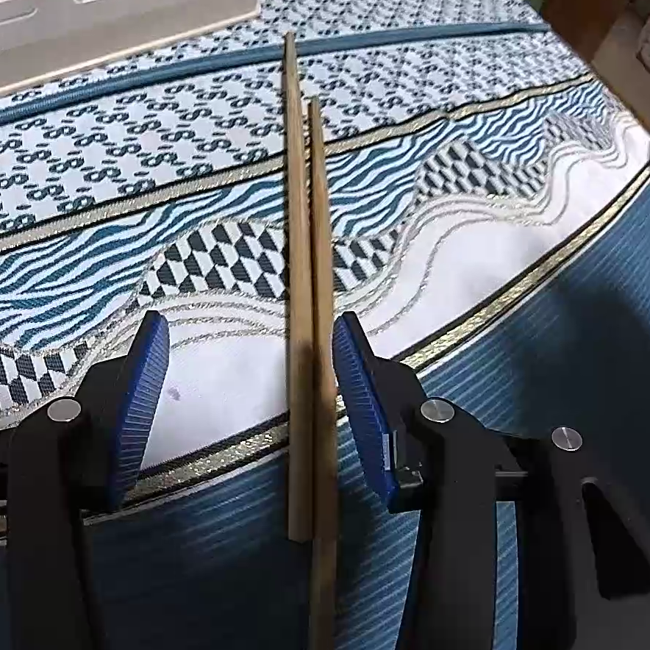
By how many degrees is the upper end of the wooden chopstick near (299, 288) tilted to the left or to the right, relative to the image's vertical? 1° to the left
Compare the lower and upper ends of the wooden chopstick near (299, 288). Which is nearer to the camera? The lower end
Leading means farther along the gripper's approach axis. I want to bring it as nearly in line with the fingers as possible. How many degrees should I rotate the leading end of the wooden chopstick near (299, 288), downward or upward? Turn it 39° downward
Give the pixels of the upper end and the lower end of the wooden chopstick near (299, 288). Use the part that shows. (288, 32) and (299, 541)
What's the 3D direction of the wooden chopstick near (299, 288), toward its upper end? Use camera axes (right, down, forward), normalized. [-0.04, -0.94, 0.35]
